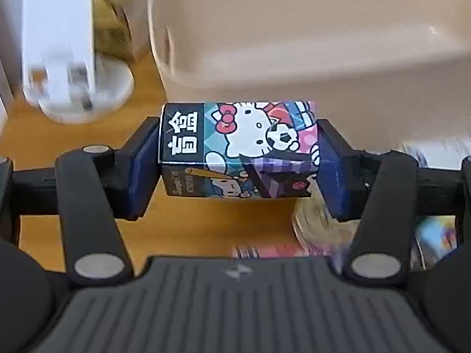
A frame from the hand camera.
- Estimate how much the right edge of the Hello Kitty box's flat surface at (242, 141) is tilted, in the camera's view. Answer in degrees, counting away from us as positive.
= 1
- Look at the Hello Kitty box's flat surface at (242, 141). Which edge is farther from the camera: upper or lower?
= The upper edge.
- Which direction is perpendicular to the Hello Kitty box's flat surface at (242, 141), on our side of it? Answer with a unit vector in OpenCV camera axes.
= [0.00, -0.56, -0.83]
